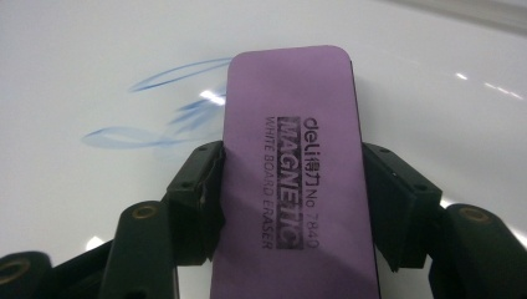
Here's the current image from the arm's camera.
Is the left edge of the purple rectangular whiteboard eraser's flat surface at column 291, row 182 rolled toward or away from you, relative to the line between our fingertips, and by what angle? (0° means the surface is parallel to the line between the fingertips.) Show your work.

Normal (right, down, forward): x=-0.12, y=-0.28, z=-0.95
Line between the fingertips: x=1.00, y=0.01, z=0.01
Result: away by 7°

